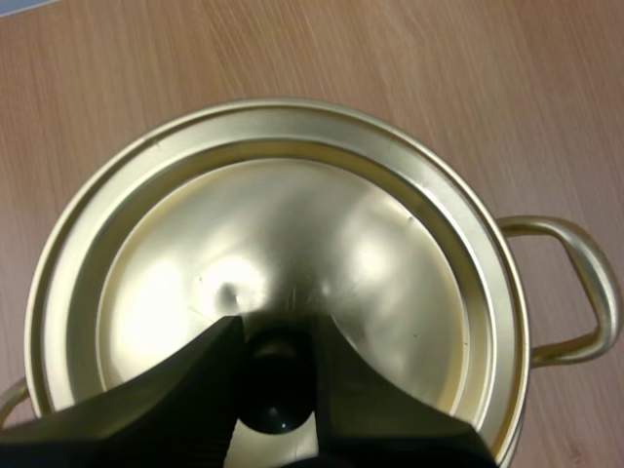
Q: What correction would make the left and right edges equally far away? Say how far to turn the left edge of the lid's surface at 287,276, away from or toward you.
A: turn it toward me by 5 degrees
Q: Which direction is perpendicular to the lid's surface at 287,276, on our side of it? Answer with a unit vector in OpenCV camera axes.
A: x=-0.02, y=-0.01, z=-1.00
